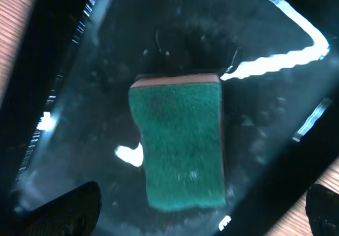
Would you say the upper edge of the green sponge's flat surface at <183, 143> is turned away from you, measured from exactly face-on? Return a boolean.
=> False
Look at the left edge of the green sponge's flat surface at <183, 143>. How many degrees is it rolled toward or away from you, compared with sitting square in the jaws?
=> Away from me by 2°.
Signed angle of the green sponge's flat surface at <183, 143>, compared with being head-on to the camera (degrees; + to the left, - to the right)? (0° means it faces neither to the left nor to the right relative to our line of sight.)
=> 8
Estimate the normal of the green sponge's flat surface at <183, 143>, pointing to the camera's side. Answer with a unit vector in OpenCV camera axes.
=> (-0.18, 0.29, -0.94)
